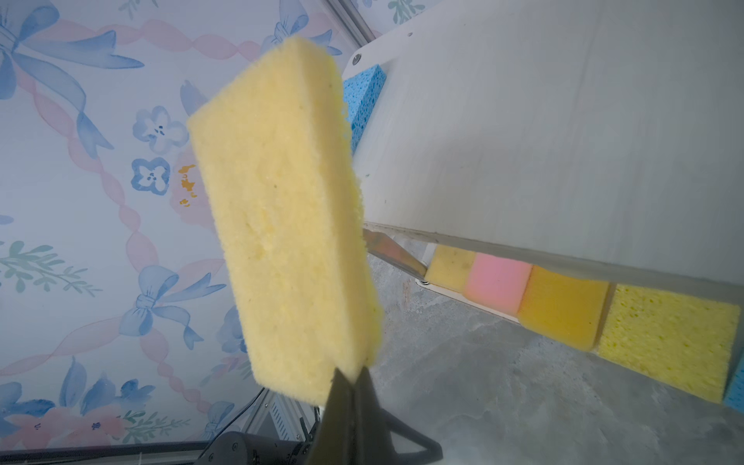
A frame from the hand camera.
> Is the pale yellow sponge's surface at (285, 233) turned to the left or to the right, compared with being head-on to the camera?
left
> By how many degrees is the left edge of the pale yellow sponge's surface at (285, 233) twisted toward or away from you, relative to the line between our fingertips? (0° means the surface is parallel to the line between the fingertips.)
33 degrees away
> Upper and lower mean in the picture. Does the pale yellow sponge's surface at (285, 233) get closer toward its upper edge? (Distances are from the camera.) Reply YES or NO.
YES
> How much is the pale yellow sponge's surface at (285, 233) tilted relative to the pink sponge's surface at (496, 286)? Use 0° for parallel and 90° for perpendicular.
36 degrees
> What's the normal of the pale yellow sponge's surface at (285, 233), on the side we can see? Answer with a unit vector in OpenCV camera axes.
(-0.48, 0.19, -0.86)
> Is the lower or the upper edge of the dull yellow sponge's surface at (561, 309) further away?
upper
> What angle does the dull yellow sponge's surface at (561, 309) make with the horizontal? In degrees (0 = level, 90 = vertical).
1 degree
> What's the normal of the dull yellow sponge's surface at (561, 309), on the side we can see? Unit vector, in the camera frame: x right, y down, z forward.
(-0.60, -0.39, -0.70)
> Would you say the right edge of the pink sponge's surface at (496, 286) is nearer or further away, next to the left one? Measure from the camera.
nearer
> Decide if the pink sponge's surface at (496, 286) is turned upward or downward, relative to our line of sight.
up
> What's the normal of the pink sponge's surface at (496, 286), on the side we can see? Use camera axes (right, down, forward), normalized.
(-0.63, -0.39, -0.67)
